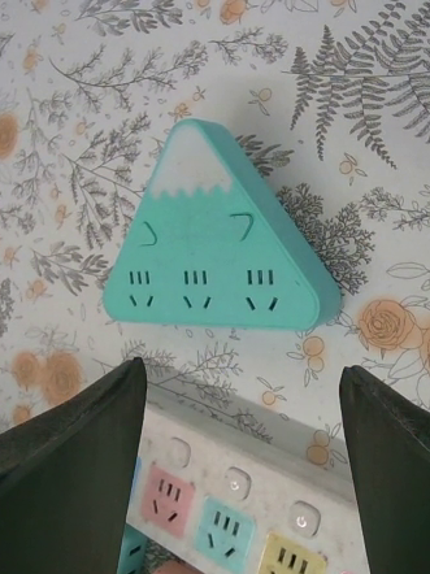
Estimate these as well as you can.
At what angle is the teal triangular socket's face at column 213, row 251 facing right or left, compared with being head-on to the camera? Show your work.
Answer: Normal (right, down, forward): [-0.55, 0.12, -0.82]
Result: 34 degrees left
